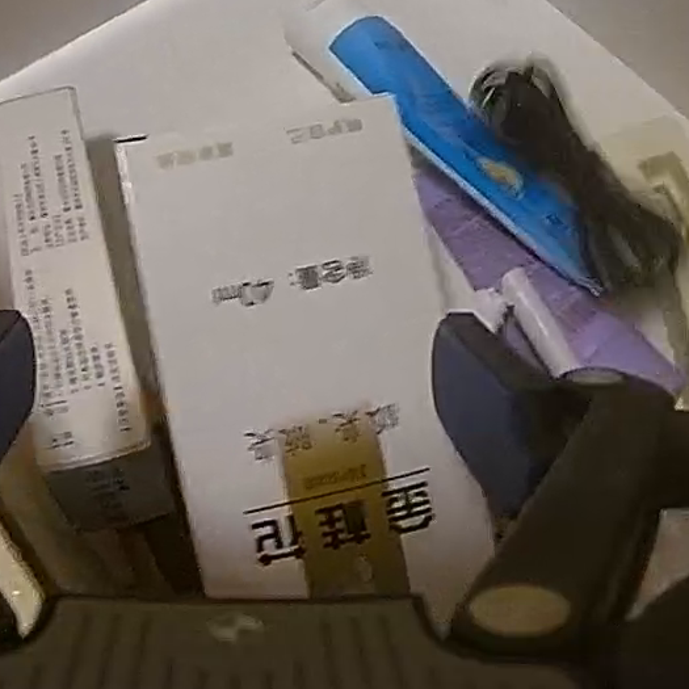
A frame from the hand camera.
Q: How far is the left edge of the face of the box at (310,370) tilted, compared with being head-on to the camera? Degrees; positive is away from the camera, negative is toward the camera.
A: -7
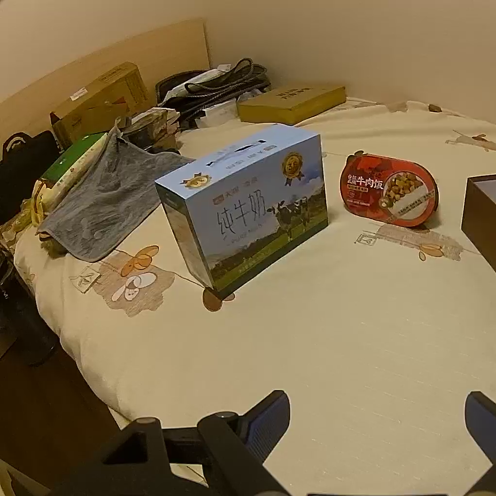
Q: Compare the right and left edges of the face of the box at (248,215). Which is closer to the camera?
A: the left edge
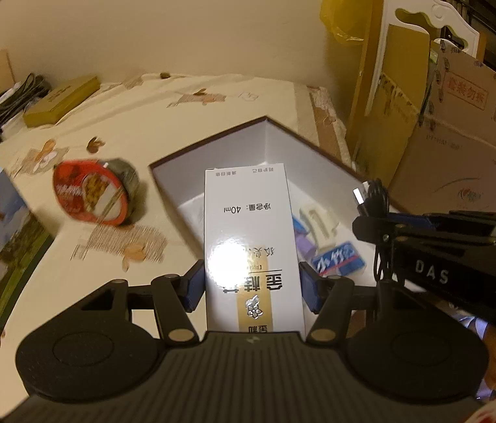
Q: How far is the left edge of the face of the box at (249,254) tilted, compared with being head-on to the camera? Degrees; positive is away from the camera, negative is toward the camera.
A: 4
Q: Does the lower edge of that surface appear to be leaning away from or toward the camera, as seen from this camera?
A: toward the camera
